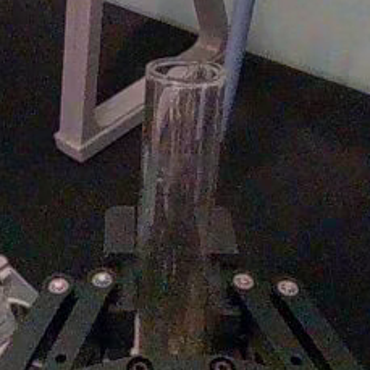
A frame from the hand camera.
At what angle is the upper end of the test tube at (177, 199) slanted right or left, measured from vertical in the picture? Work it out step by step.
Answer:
Ends: upper (185, 59); lower (168, 355)
Result: 3° right
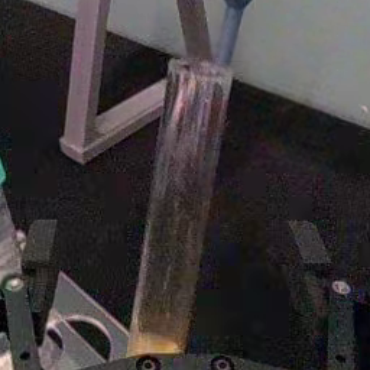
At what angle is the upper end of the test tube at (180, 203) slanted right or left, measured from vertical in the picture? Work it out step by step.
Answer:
Ends: upper (205, 61); lower (153, 360)
Result: 10° right
